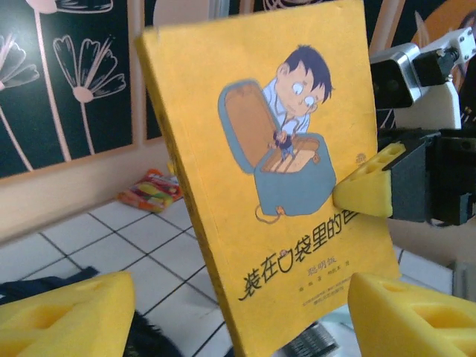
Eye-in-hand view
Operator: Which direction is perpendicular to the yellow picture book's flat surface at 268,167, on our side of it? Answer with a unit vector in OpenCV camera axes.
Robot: x=0.41, y=0.14, z=-0.90
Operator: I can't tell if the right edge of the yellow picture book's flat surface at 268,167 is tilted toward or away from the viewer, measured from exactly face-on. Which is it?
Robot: Away.
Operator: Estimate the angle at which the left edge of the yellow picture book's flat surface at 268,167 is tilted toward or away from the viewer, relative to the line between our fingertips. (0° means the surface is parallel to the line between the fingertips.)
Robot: Toward by 24 deg.
